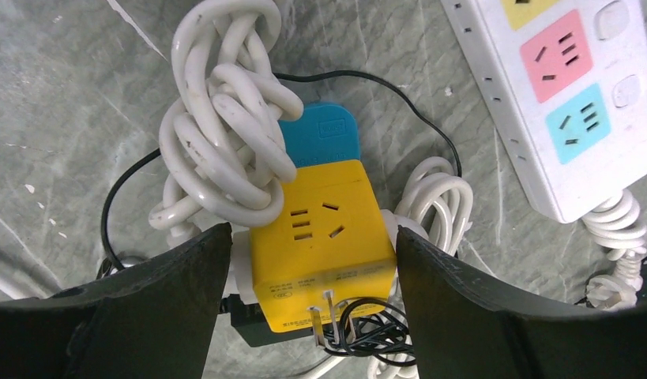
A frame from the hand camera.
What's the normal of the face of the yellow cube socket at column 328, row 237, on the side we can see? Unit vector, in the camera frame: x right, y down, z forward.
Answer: (-0.05, -0.55, -0.84)
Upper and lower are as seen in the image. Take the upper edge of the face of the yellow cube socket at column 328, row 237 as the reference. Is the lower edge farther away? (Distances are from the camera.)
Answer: No
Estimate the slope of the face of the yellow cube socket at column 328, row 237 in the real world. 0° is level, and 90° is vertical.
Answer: 55°
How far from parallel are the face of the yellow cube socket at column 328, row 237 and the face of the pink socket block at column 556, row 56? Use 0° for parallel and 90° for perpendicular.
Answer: 55°
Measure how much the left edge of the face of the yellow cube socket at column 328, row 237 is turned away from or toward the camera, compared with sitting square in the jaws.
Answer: Away from the camera by 2°
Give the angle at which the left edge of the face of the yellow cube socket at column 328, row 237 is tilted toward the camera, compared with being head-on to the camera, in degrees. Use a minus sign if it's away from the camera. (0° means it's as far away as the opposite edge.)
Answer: -2
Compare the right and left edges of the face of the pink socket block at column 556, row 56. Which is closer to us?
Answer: The left edge
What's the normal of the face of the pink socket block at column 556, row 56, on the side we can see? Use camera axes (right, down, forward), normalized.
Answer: (0.16, 0.35, -0.92)
